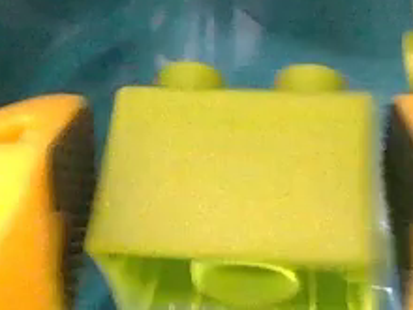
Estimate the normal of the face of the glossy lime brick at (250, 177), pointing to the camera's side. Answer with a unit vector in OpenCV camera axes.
[-0.12, -0.32, -0.94]
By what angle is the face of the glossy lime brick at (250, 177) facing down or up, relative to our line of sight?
17 degrees up
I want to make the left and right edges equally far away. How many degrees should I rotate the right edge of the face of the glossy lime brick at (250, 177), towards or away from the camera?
turn it 4 degrees away from the camera
